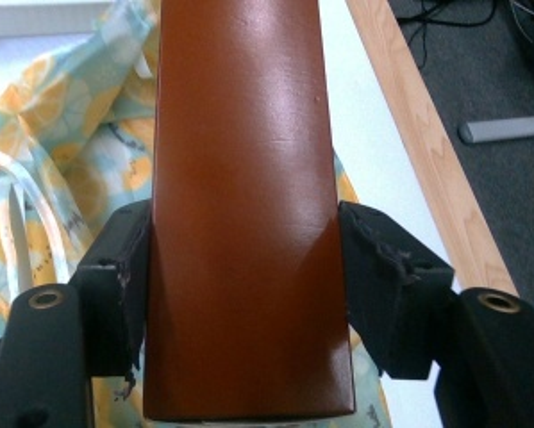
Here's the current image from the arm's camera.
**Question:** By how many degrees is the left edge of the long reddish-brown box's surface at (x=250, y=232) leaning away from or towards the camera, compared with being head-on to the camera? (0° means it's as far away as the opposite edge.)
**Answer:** 8° towards the camera

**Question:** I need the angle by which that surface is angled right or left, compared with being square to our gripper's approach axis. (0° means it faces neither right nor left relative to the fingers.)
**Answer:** 2° right

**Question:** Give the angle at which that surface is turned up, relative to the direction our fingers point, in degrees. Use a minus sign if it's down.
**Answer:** 33

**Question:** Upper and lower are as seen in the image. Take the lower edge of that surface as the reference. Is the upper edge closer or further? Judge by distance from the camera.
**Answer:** further

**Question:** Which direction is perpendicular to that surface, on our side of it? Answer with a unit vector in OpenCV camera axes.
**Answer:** [0.18, -0.27, -0.95]

